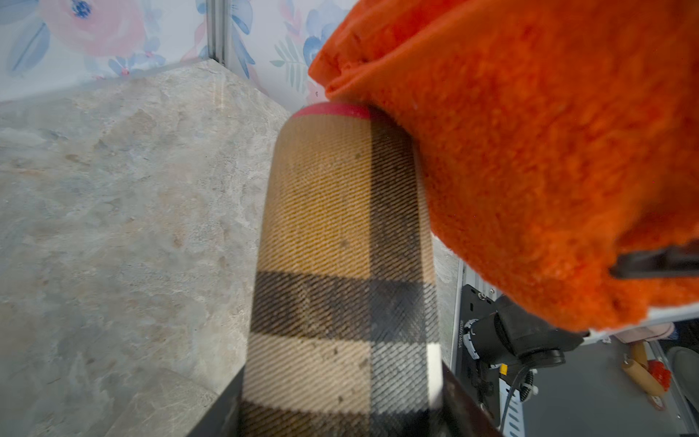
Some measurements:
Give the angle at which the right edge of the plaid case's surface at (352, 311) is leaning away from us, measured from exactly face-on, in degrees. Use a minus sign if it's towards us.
9
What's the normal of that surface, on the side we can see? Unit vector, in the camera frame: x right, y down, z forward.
x=0.14, y=-0.24, z=-0.96
